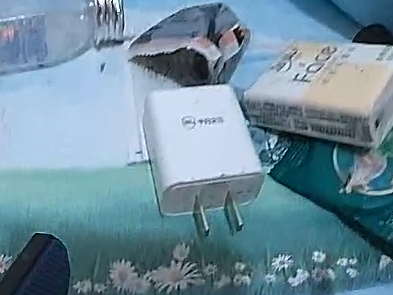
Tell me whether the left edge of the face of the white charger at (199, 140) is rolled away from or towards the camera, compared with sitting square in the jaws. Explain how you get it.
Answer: Normal (right, down, forward): (0.12, -0.55, -0.82)
Line between the fingertips: (1.00, 0.01, -0.08)
Result: Towards the camera.
